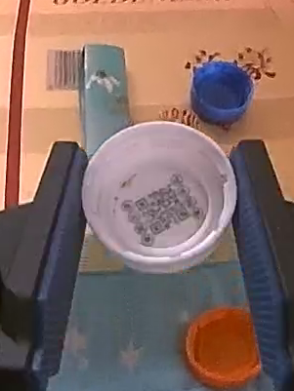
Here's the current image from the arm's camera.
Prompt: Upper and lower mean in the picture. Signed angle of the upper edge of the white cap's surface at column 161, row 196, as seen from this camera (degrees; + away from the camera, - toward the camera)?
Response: 3

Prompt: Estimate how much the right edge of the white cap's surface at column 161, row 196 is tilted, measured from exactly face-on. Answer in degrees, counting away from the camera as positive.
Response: 2

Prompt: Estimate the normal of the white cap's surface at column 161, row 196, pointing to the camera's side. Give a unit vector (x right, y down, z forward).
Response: x=0.01, y=-0.06, z=-1.00

